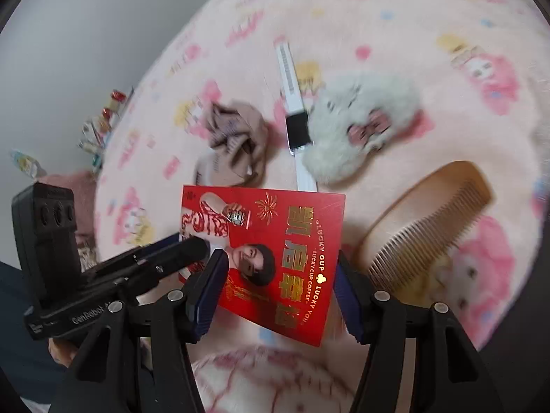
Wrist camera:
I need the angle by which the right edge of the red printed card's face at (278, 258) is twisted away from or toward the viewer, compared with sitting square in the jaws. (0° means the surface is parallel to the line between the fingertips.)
toward by 31 deg

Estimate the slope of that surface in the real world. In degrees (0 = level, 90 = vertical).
6 deg

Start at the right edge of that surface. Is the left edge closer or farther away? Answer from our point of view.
farther away

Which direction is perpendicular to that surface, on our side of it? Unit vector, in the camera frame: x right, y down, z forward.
(-0.52, -0.08, -0.85)

